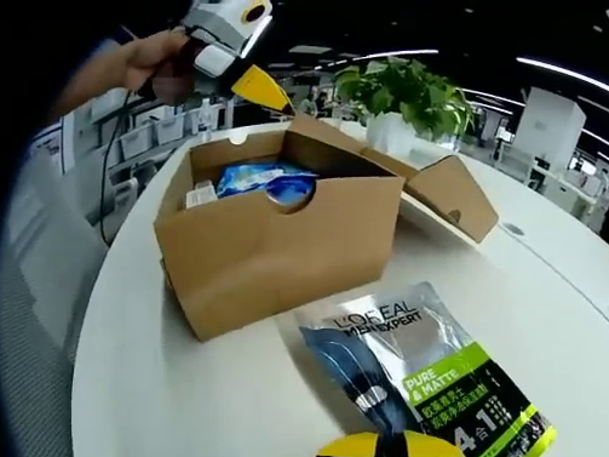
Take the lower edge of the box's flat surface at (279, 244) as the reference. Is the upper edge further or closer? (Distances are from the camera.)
Closer
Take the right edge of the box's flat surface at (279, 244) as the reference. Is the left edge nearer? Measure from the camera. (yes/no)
Yes
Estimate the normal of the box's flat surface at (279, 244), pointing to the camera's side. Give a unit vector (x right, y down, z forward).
[0.36, 0.44, -0.82]
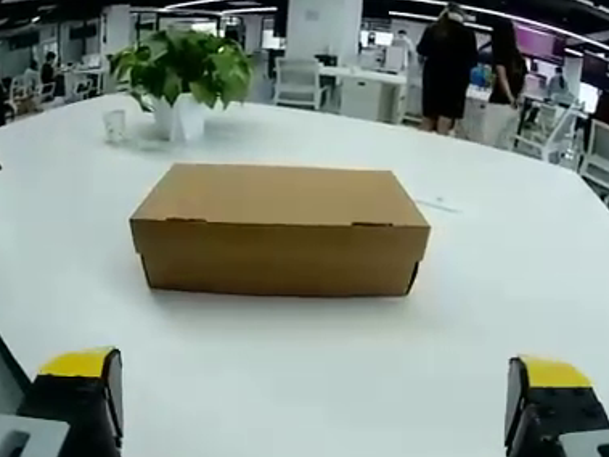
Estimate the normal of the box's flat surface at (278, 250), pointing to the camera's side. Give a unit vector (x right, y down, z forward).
[0.03, 0.53, -0.85]
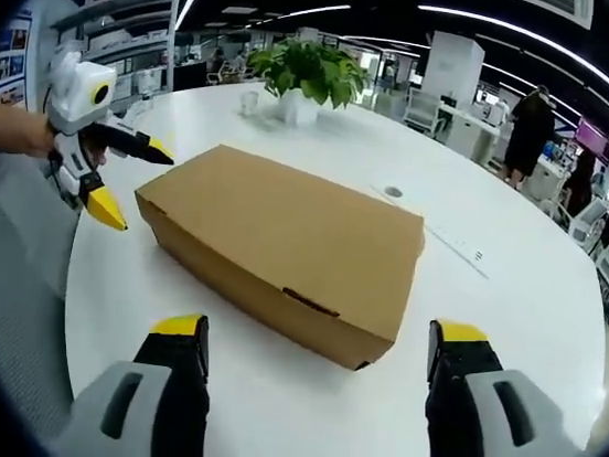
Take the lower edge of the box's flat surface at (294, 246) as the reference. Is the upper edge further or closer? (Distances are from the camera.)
Further
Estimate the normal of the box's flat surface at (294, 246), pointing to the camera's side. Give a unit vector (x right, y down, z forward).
[0.10, -0.74, -0.66]
